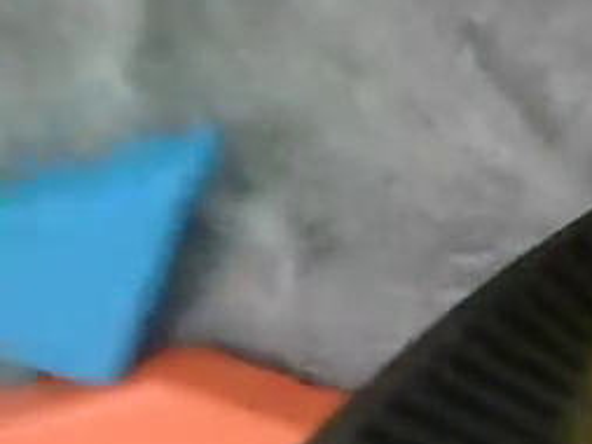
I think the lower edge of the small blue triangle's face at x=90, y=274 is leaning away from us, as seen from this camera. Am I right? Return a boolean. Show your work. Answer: Normal (right, down, forward): x=-0.18, y=0.53, z=-0.83
Result: True
